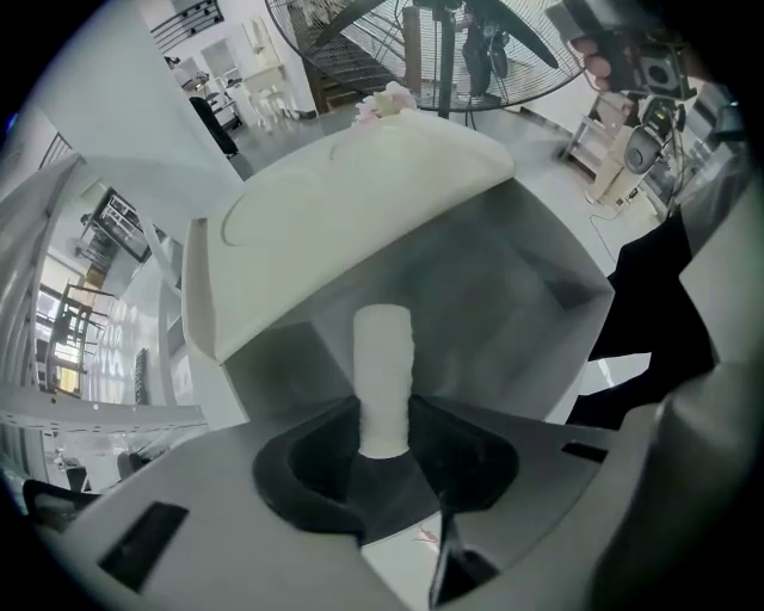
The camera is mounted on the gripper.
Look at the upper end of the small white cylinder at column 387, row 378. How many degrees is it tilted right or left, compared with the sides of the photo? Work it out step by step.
Ends: upper column 392, row 305; lower column 380, row 459
Result: right by 5°
